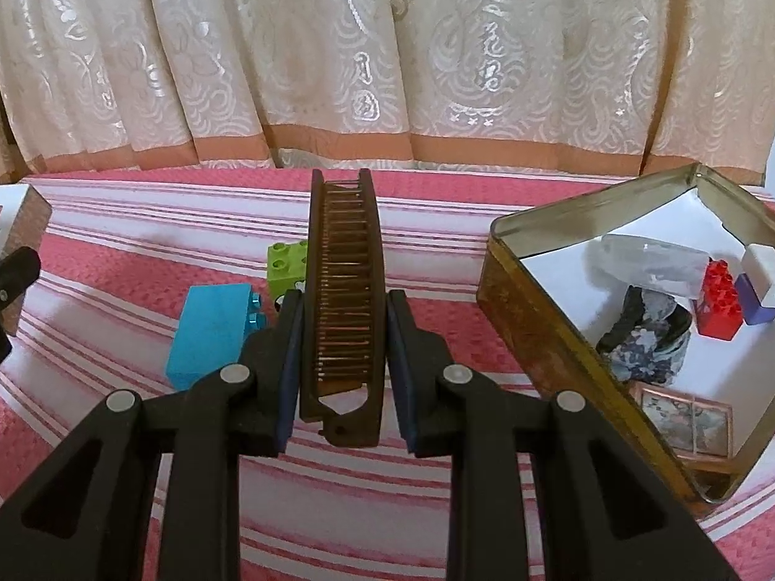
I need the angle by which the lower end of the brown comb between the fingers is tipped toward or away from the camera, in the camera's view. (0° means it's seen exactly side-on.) toward by 24 degrees
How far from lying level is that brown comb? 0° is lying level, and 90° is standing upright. 22 degrees
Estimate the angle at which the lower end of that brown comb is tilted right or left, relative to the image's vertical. left by 2 degrees
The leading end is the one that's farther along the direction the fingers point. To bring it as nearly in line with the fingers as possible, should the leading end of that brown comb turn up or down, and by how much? turn it down by 38 degrees
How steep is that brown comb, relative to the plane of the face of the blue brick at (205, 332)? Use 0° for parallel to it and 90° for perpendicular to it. 22 degrees
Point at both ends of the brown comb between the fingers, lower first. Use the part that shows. (339, 448) and (347, 169)
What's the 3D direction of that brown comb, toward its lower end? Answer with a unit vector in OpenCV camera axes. x=0.03, y=0.92, z=-0.40
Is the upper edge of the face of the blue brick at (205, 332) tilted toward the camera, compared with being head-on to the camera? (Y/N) N
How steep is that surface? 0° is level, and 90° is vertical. 0 degrees
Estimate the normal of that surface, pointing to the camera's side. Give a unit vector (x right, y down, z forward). x=0.00, y=-0.72, z=-0.70
